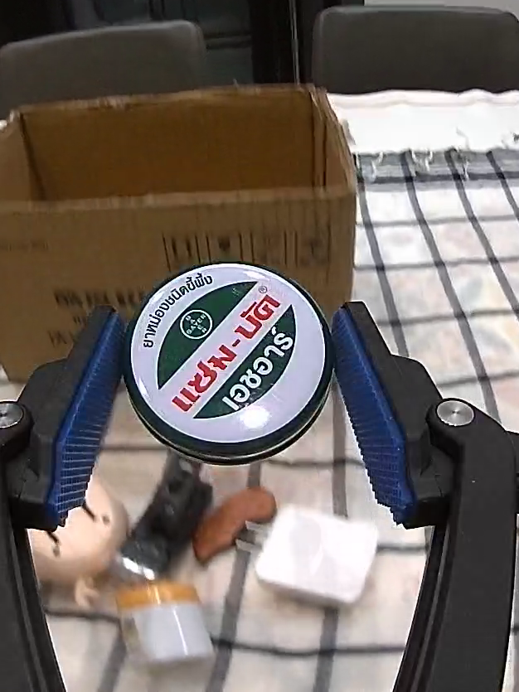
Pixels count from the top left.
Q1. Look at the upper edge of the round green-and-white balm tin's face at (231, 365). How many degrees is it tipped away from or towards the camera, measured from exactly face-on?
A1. away from the camera by 18 degrees

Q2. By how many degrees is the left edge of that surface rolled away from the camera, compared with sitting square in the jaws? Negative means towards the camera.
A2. 2

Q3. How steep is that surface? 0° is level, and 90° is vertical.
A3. 20 degrees

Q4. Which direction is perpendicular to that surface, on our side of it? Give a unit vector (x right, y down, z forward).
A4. [0.02, -0.35, -0.94]

